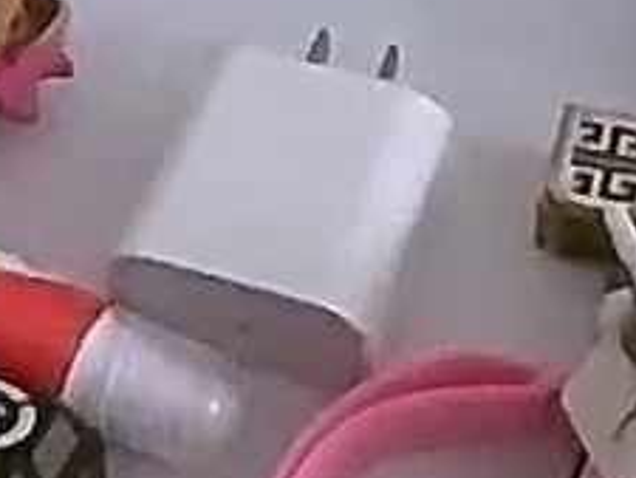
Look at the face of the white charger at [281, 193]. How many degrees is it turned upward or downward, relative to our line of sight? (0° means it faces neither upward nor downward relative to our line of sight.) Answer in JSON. {"direction": "up", "degrees": 34}
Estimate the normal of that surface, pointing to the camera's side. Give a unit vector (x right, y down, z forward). x=-0.03, y=-0.53, z=-0.85
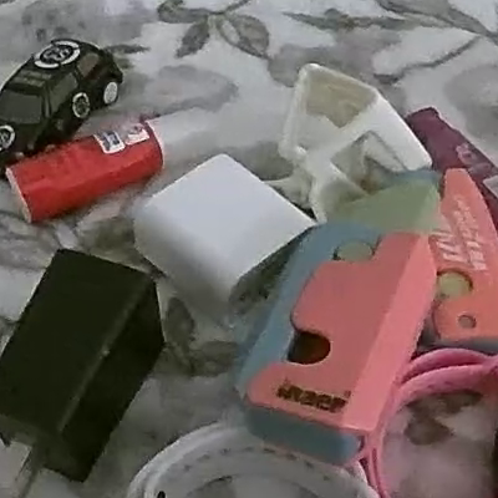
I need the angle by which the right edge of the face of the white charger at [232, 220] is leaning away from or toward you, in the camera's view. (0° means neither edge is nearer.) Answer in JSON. {"direction": "away", "degrees": 1}
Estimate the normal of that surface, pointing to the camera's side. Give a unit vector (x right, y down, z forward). x=0.03, y=-0.62, z=-0.79
